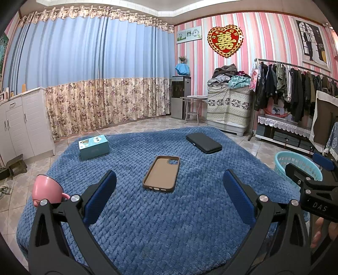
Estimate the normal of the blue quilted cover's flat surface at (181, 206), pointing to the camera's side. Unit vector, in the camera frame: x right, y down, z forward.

(0.00, -0.92, -0.38)

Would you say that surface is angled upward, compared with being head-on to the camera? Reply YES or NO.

YES

